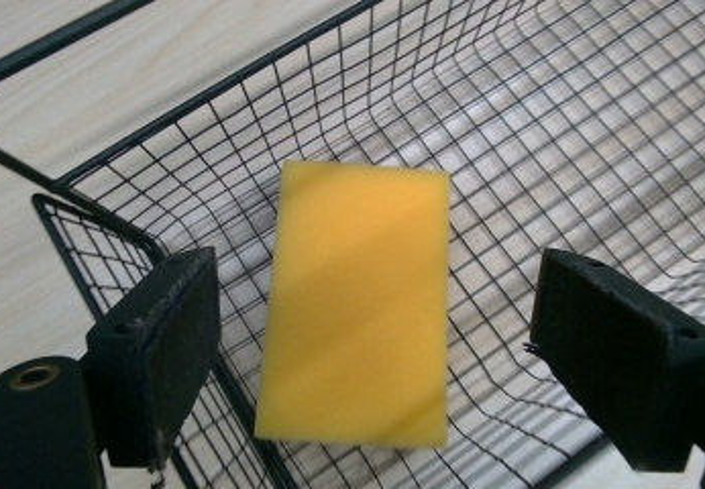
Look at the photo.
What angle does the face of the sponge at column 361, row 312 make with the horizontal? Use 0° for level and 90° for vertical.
1°
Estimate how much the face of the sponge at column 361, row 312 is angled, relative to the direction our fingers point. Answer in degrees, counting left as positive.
1
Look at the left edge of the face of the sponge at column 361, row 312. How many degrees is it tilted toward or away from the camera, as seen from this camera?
2° toward the camera
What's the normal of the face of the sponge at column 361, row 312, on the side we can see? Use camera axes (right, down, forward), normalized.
x=0.02, y=-0.22, z=-0.97
